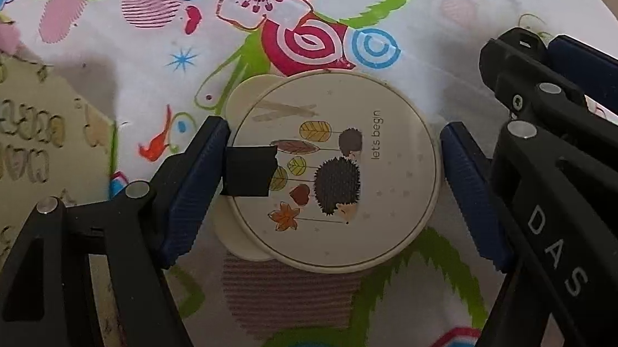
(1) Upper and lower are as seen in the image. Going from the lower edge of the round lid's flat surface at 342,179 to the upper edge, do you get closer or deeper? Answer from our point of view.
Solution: Deeper.
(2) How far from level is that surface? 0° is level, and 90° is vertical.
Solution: 4 degrees.
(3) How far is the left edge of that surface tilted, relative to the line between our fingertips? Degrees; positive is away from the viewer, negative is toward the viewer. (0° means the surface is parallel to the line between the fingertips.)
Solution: -1
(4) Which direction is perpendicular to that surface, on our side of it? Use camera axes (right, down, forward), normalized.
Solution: x=-0.04, y=-0.17, z=-0.98
